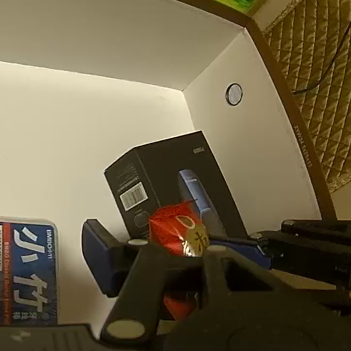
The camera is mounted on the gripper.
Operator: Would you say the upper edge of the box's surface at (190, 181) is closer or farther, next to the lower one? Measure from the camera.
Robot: Farther
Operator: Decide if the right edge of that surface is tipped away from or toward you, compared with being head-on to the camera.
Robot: Away
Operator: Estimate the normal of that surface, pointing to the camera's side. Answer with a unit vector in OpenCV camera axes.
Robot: (0.60, -0.40, -0.69)
